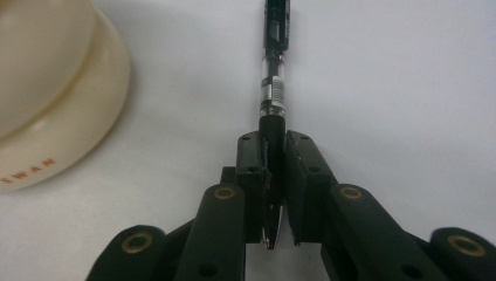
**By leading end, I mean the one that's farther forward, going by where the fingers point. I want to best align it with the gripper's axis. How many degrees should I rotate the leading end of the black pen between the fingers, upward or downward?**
turn it down by 56°

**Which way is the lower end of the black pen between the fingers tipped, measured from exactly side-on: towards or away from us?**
towards

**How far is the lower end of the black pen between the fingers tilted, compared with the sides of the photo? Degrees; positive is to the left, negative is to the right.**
0

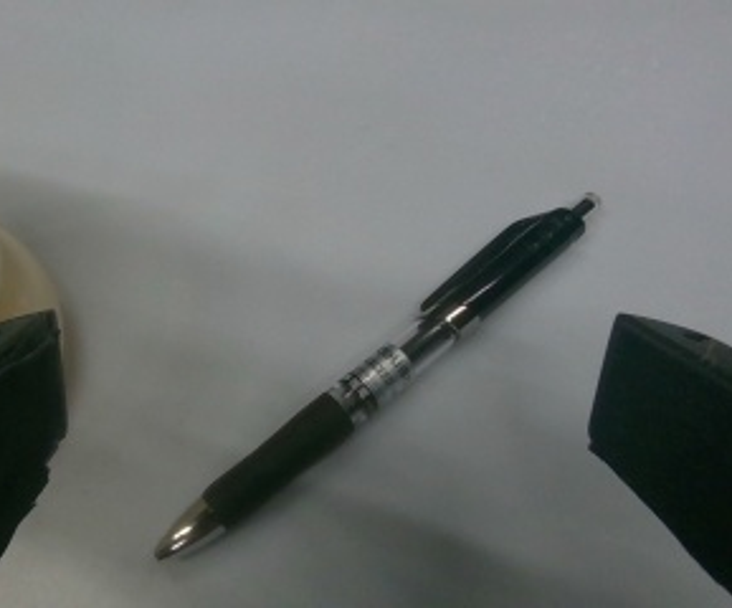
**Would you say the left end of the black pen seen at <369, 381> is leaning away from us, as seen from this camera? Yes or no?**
no

